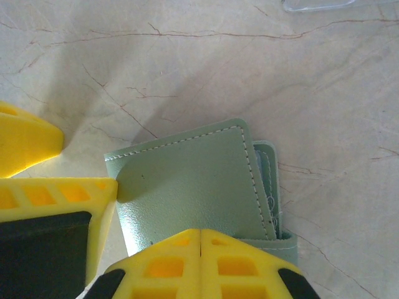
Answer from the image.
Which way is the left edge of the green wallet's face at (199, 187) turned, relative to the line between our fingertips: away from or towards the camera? Away
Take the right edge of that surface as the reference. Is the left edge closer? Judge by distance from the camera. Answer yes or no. No
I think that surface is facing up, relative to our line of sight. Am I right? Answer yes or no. No
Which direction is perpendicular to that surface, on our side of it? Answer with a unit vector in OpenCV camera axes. [-0.24, 0.11, -0.96]
